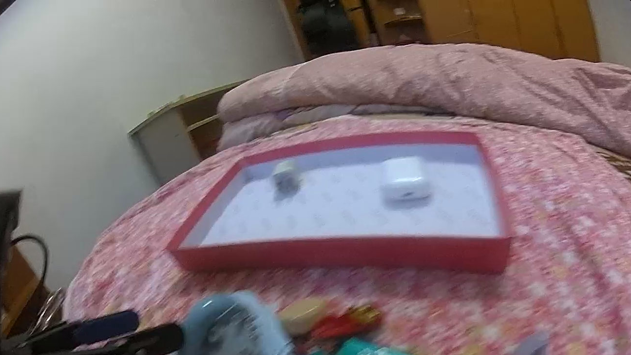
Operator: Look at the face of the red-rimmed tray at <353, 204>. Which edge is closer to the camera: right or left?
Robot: right
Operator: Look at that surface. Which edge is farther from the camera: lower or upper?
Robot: upper
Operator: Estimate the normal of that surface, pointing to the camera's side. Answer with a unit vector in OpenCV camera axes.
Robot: (-0.30, -0.84, -0.45)
